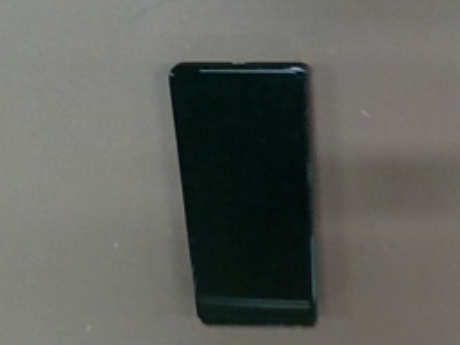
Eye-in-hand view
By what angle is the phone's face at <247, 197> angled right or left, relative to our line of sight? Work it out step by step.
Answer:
Normal (right, down, forward): x=-0.21, y=0.36, z=-0.91
Result: 12° left.
